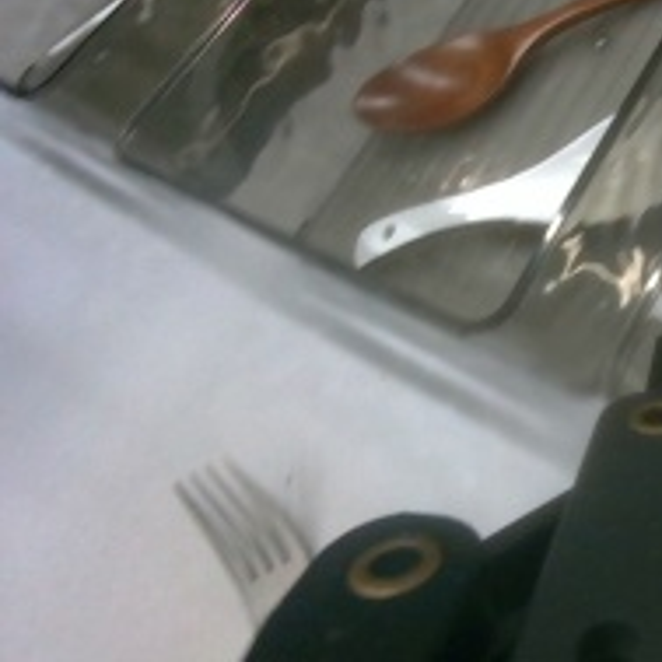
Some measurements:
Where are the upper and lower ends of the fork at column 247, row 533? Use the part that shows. column 201, row 468 and column 293, row 598
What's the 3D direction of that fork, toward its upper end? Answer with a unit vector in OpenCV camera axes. (-0.48, -0.60, 0.64)
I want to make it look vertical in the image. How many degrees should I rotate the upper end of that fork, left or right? turn it right by 35 degrees
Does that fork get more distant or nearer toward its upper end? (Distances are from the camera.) more distant
